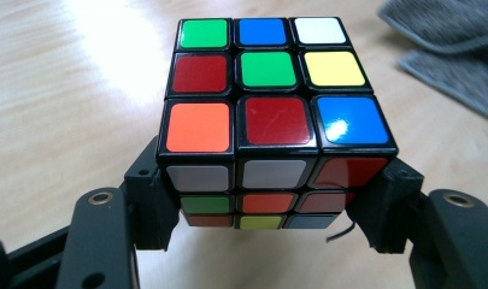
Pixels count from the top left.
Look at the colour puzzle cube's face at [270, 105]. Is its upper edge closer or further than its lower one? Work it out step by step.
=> Normal (right, down, forward): [0.01, -0.49, -0.87]
Result: Further.
